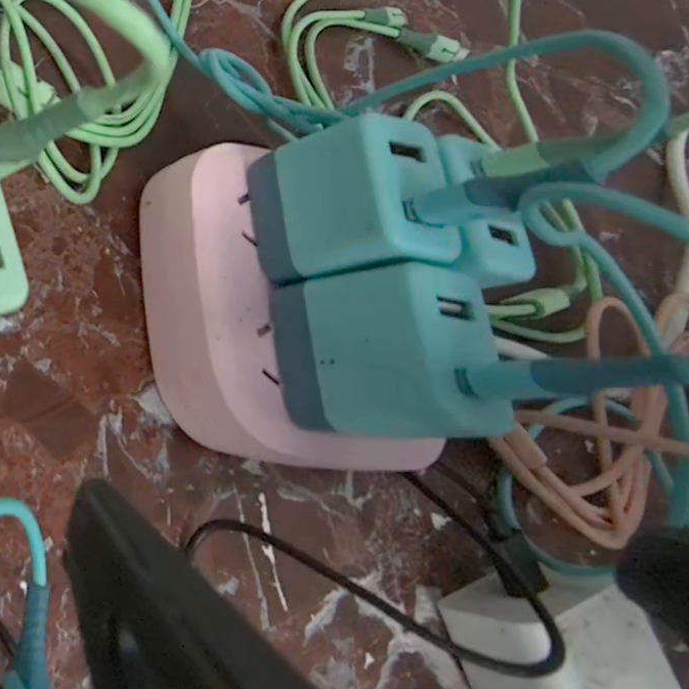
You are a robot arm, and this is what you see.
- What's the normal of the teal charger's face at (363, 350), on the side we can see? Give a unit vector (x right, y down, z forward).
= [-0.62, -0.07, -0.78]
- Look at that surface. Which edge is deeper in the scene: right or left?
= Left
